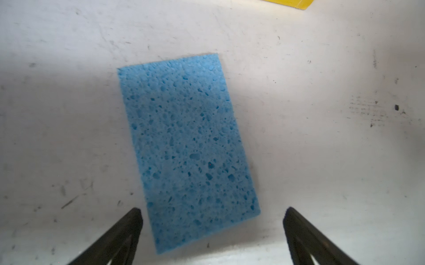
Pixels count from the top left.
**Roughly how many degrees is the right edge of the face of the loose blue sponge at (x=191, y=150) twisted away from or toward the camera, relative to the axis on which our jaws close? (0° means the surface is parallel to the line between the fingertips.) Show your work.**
Normal (right, down, forward): (0.19, -0.11, -0.98)
Line between the fingertips: (1.00, 0.00, 0.02)
Result: Away from the camera by 10 deg

